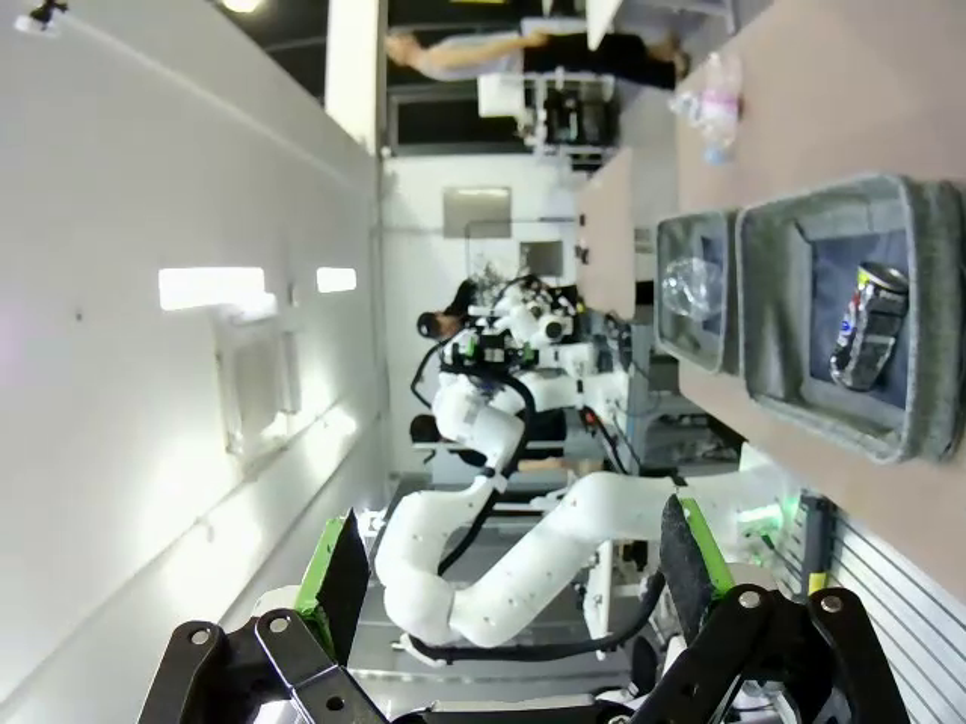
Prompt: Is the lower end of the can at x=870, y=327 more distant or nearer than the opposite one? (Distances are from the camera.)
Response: more distant

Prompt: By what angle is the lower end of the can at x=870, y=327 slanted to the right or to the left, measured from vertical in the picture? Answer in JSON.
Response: {"direction": "left", "degrees": 20}

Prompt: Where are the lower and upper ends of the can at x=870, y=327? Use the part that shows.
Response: x=846, y=387 and x=891, y=266

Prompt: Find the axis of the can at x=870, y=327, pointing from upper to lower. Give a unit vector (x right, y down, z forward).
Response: (-0.01, 0.83, 0.56)

